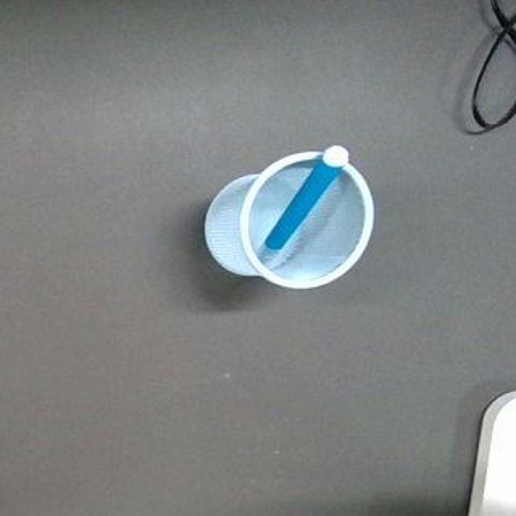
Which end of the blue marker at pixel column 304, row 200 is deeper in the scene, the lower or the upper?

lower

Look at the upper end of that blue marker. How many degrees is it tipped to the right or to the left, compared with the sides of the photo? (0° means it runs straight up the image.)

36 deg right

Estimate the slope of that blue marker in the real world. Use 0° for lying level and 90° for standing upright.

55 deg

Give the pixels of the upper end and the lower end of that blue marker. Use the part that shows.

column 342, row 147 and column 269, row 249

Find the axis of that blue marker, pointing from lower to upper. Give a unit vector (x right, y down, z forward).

(0.35, -0.54, -0.76)

